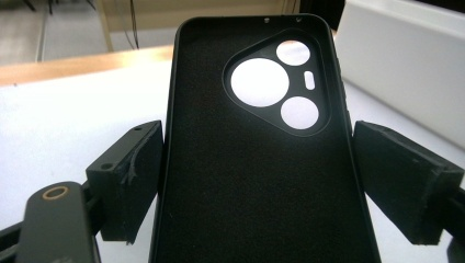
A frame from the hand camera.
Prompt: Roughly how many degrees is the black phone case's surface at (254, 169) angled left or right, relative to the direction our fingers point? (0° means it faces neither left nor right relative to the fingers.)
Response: 1 degree left

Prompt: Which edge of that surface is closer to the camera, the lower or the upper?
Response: the lower edge

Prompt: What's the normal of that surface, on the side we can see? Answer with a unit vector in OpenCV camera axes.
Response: x=-0.01, y=-0.42, z=-0.91

